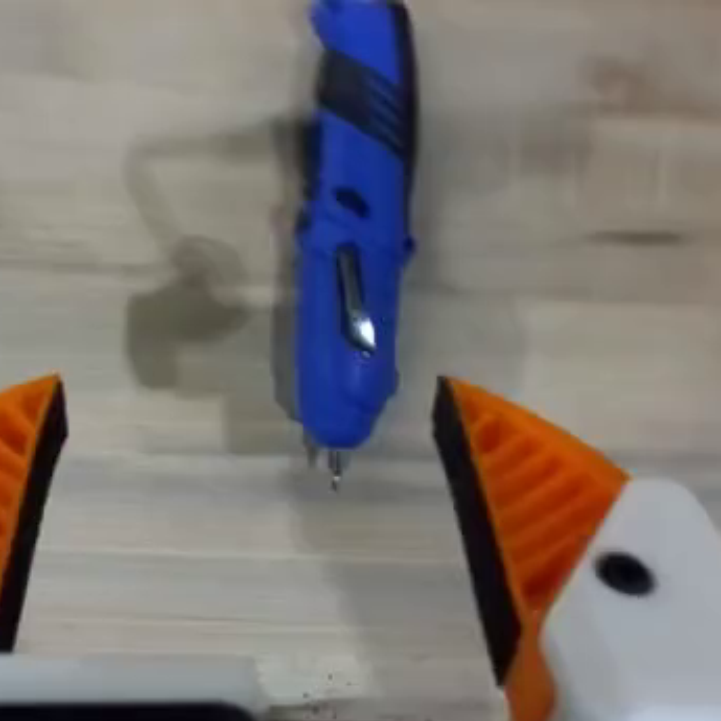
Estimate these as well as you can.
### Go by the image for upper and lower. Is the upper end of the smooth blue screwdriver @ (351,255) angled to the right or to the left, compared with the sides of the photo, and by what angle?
4 deg right

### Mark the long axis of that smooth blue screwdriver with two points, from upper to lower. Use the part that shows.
(369,0) and (335,487)

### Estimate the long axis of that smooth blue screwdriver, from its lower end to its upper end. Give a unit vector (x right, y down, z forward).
x=0.07, y=-0.99, z=-0.10

